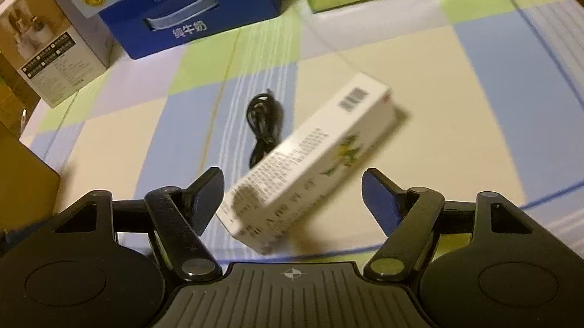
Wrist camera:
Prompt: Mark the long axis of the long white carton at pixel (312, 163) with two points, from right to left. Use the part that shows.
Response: (387, 85) and (233, 237)

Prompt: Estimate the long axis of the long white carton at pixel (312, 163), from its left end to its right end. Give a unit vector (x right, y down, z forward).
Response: x=0.71, y=-0.69, z=0.10

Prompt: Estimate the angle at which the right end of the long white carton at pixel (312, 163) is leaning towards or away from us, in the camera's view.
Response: 9° away.

